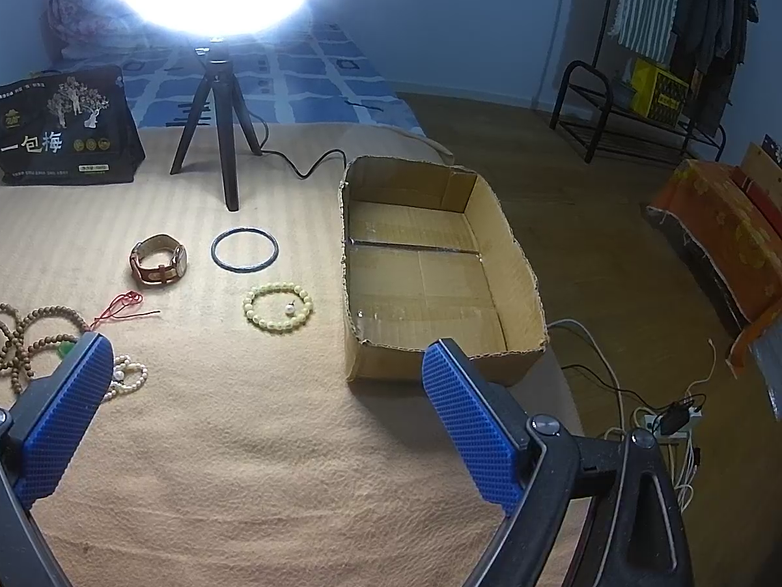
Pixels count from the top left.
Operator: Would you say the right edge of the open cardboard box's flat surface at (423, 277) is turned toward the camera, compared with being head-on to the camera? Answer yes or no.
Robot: no
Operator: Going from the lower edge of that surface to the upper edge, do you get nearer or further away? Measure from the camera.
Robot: further away
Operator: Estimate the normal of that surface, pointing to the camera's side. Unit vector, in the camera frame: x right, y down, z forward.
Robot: (0.22, -0.65, -0.73)
